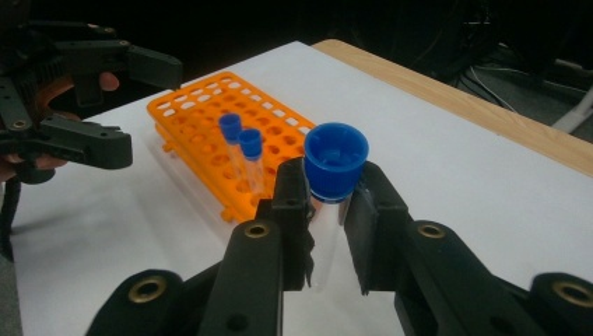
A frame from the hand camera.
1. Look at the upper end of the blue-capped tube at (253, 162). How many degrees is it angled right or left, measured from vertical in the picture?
8° left
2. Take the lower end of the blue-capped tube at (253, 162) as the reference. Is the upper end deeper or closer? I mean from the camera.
closer
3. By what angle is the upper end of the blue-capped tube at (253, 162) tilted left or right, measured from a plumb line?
2° right
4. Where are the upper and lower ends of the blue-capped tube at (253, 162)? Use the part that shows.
(249, 129) and (258, 195)
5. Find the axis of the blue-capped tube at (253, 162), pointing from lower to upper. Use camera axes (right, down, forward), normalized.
(0.01, -0.65, -0.76)
